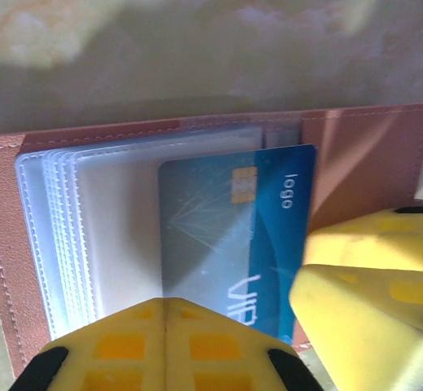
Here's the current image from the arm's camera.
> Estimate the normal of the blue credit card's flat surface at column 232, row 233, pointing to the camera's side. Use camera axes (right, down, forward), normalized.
(0.44, 0.29, -0.85)
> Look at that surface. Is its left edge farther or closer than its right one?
Closer.
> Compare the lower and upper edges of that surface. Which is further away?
The lower edge.
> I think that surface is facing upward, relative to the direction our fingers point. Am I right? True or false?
True.
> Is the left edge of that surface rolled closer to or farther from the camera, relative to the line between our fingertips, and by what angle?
Closer to the camera by 19°.
